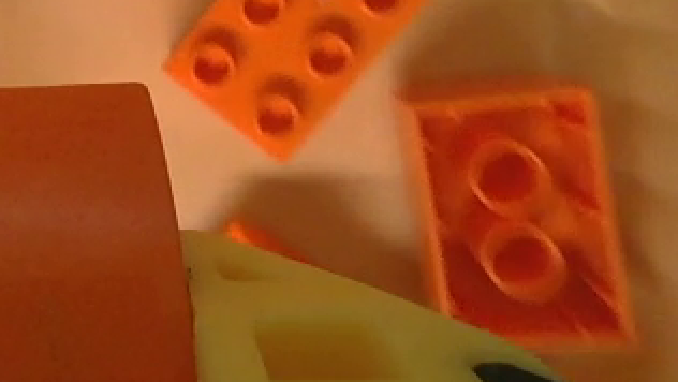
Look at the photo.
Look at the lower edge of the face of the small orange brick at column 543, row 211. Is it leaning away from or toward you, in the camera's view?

away

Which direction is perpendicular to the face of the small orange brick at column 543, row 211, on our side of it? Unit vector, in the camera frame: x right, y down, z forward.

(0.05, 0.30, -0.95)

